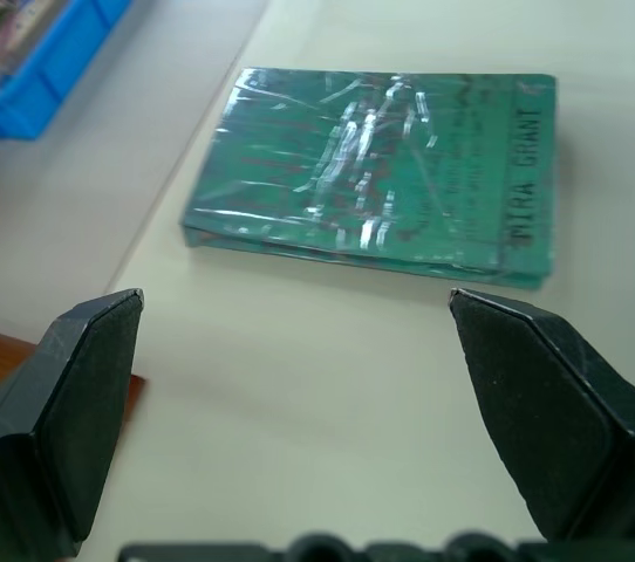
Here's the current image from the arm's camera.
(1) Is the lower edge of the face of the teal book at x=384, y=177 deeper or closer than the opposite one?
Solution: closer
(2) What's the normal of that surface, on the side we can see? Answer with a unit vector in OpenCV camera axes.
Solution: (-0.14, -0.44, -0.89)
